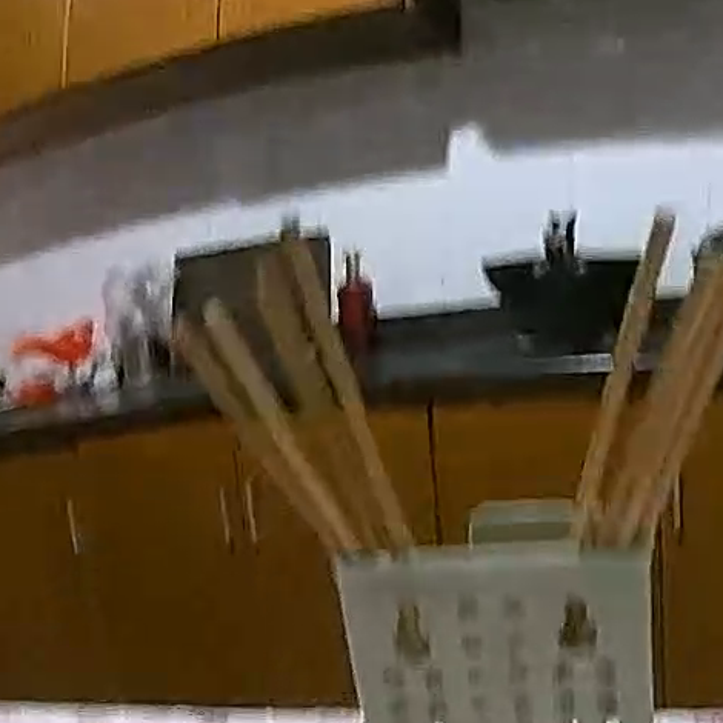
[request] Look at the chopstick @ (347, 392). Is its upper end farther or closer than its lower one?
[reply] Closer
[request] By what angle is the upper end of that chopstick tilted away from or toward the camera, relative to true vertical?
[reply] 4 degrees toward the camera
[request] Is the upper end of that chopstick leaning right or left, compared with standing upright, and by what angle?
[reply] 15 degrees left
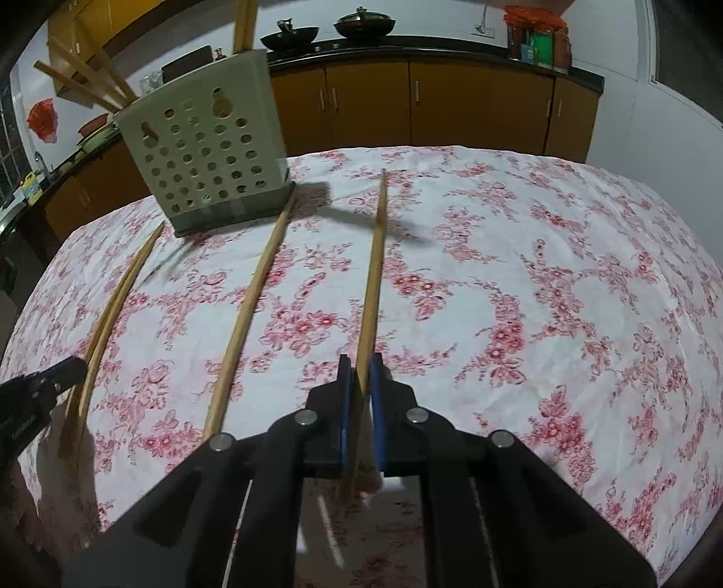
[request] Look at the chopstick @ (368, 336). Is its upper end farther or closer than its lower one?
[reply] Farther
